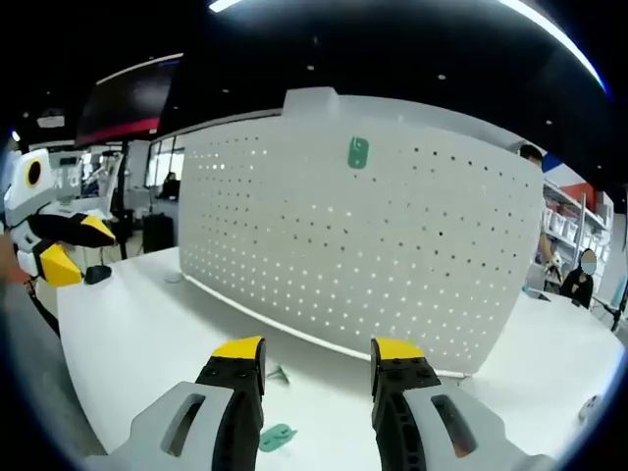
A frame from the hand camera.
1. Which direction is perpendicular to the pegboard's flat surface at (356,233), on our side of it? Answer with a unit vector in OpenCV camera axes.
x=-0.39, y=0.14, z=-0.91
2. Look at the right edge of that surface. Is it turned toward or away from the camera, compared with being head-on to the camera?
toward the camera
